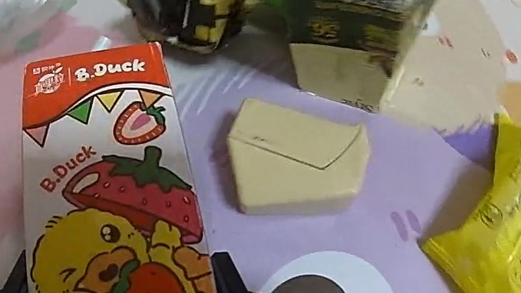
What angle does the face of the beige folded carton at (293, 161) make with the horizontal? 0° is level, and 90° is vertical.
7°
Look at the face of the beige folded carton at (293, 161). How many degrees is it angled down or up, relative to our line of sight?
18° up
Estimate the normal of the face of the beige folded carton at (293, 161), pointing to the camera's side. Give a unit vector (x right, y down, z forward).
x=-0.06, y=-0.35, z=-0.93
